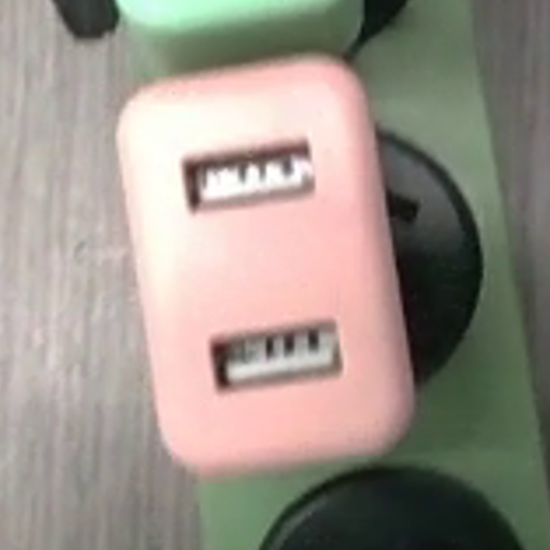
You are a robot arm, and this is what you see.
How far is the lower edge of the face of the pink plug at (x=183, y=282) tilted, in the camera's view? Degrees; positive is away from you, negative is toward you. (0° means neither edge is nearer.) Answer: 0
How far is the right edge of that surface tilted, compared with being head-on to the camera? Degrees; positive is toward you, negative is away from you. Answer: 8
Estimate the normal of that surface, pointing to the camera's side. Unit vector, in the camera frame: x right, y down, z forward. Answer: [-0.07, 0.00, -1.00]
